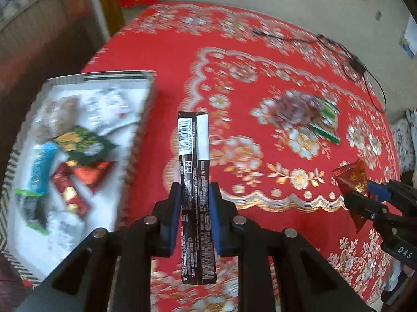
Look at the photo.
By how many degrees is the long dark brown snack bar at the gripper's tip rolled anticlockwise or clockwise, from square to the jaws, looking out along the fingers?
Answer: 2 deg anticlockwise
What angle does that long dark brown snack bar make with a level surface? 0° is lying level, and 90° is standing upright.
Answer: 5 deg
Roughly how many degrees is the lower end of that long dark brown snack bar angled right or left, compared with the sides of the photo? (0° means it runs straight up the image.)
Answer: 1 deg right
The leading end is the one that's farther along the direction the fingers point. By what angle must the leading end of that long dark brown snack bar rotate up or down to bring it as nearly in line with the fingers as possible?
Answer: turn it 55 deg down
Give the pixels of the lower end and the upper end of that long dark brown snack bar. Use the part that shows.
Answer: <197, 285> and <193, 111>
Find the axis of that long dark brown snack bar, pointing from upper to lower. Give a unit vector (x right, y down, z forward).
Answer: x=0.05, y=0.96, z=-0.26
